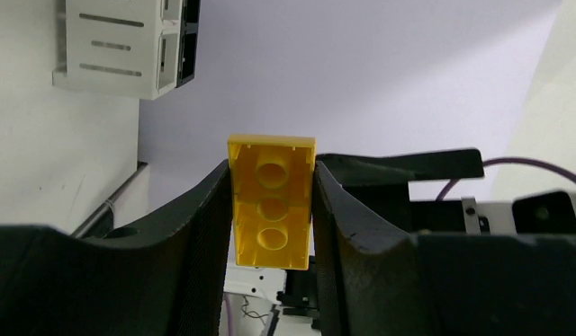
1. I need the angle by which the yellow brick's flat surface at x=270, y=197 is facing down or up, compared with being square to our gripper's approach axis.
30 degrees up
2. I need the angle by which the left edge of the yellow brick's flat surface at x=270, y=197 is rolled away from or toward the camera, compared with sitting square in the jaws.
1 degree away from the camera
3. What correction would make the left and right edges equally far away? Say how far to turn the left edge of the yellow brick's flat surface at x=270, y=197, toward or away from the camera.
Turn it 5 degrees toward the camera
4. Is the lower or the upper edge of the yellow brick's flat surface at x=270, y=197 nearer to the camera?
The upper edge
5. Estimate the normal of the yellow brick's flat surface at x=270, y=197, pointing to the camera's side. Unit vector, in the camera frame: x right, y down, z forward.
[-0.02, 0.47, -0.88]
